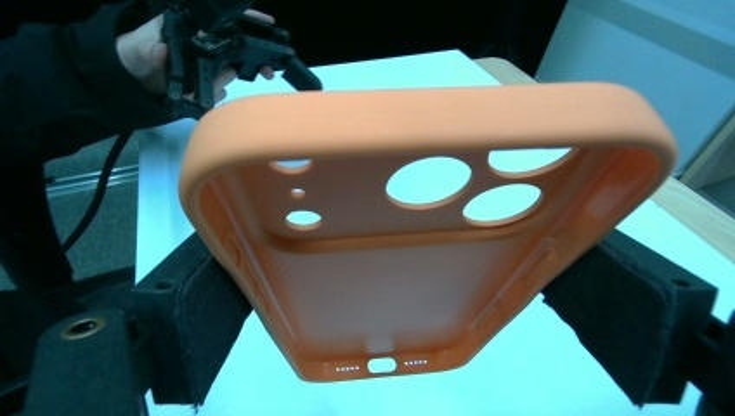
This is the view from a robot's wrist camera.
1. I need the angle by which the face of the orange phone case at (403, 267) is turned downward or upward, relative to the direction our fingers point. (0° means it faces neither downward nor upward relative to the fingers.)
down by 37 deg
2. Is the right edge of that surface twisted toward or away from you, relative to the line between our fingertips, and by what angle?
away by 4 deg
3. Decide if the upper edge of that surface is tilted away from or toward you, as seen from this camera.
toward
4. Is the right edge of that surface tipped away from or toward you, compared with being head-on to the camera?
away
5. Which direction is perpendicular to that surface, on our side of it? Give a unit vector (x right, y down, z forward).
x=0.08, y=0.81, z=-0.58
